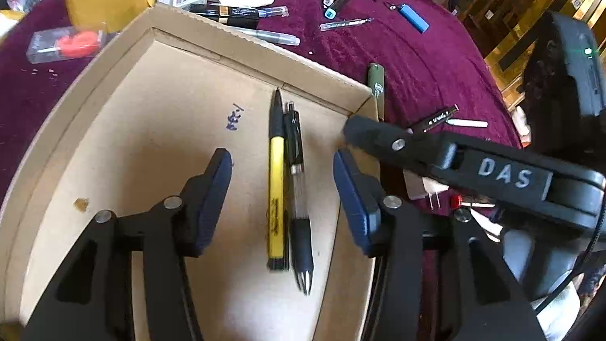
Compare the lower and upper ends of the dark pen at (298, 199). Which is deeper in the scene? Upper
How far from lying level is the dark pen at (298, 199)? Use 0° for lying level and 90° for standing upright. 1 degree
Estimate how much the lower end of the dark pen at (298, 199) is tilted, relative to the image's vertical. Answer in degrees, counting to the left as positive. -4
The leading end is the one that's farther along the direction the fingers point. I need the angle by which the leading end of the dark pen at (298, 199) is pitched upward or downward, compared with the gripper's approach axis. 38 degrees up
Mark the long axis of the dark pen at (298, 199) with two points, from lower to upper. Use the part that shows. (304, 295) and (291, 102)
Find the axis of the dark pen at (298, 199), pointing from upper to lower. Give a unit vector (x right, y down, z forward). [0.08, 0.95, -0.29]
